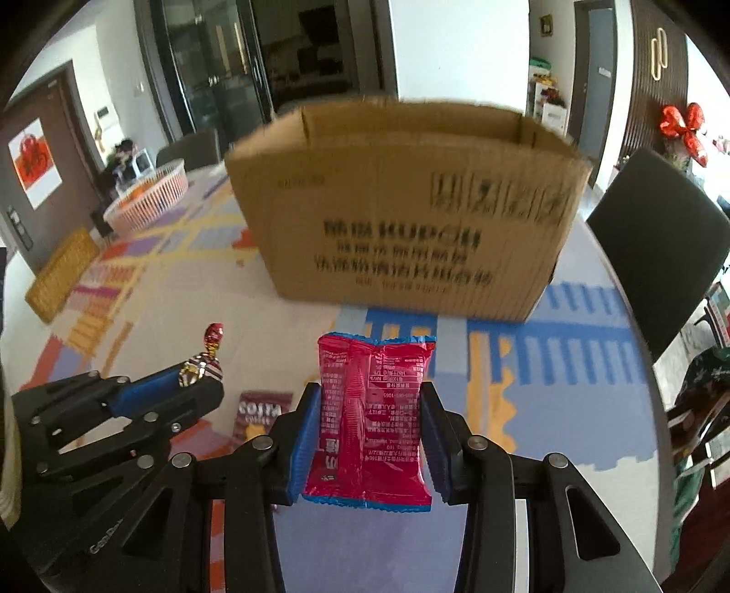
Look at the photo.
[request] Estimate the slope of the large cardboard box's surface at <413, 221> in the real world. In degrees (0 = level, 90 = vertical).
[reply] 89°
